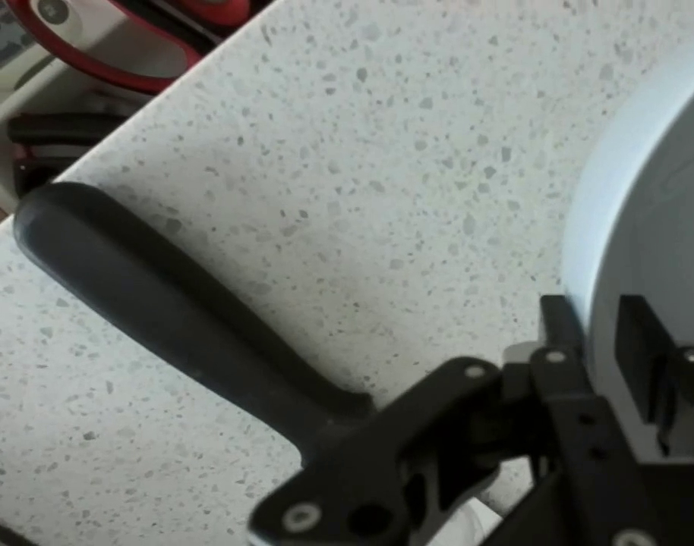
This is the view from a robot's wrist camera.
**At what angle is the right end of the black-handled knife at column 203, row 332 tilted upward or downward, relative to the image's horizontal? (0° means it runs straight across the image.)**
Downward by 38°.

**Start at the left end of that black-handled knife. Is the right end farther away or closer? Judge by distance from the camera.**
Farther away.

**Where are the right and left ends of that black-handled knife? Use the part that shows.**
column 346, row 445 and column 29, row 194

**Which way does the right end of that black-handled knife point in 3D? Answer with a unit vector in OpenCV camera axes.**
[0.69, 0.69, 0.22]

